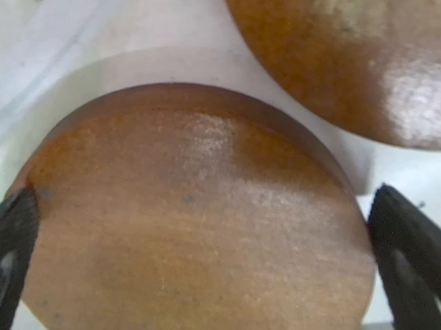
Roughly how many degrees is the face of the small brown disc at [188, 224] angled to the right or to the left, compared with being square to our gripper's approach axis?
to the left by 4°
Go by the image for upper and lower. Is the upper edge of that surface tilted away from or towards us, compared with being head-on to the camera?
towards us
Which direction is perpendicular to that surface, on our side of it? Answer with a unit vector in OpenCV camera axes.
x=-0.04, y=0.63, z=-0.77
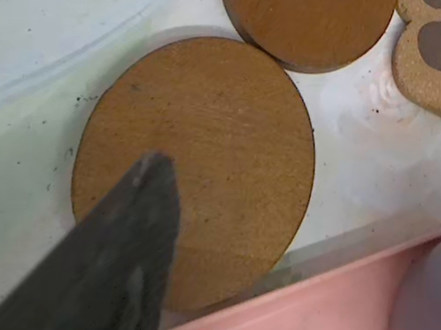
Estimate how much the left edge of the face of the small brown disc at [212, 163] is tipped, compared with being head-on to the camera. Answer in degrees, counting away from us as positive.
-12
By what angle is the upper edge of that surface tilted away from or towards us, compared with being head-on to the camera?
away from us by 8°
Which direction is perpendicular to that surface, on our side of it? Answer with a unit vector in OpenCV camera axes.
x=0.22, y=-0.13, z=-0.97
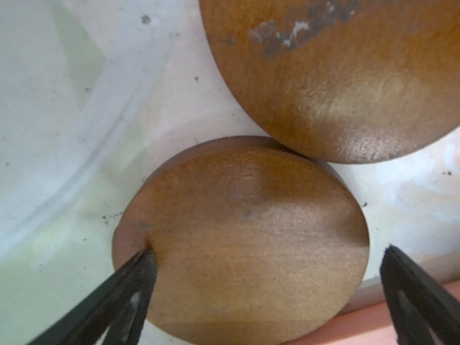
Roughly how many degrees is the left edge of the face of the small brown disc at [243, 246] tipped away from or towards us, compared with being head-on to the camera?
away from us by 1°
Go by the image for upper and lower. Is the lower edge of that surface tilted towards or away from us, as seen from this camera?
away from us
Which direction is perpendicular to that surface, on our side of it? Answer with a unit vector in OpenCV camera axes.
x=-0.08, y=0.51, z=-0.85
